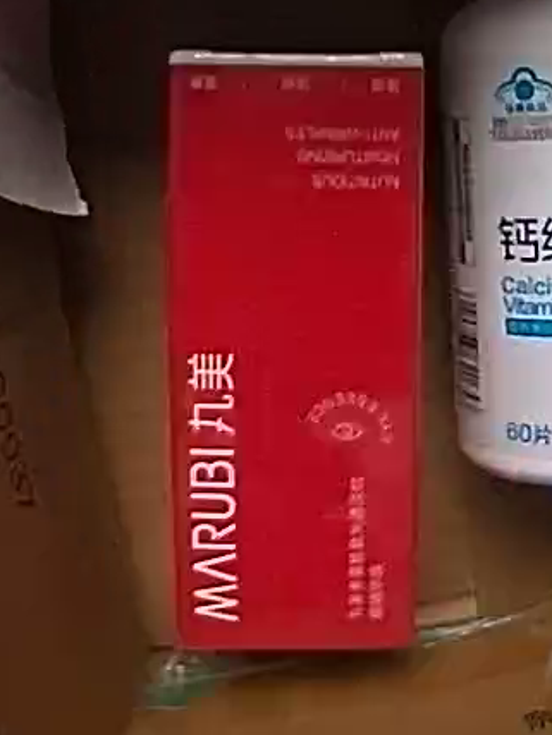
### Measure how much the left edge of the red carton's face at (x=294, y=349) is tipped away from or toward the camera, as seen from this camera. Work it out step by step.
Normal (right, down, forward): [0.02, 0.22, -0.98]
Result: 2 degrees toward the camera

